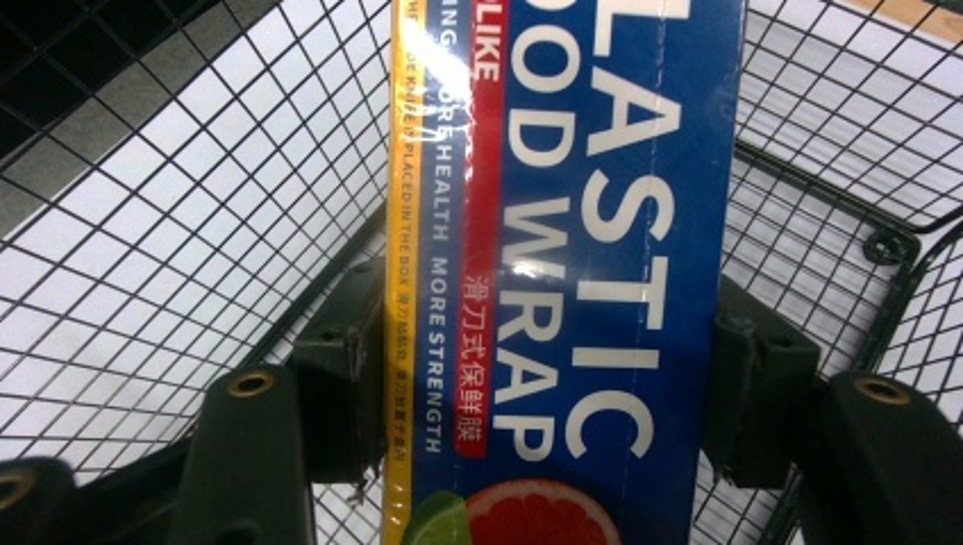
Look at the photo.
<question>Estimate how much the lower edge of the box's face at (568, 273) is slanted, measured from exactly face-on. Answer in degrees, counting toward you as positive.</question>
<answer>-5</answer>
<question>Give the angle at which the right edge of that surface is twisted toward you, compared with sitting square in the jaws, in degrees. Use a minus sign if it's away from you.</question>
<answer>1</answer>
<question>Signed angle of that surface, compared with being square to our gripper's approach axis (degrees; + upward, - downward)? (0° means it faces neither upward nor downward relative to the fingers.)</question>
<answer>13</answer>
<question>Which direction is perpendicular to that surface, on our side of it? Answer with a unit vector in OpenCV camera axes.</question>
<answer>x=-0.01, y=0.09, z=-1.00</answer>
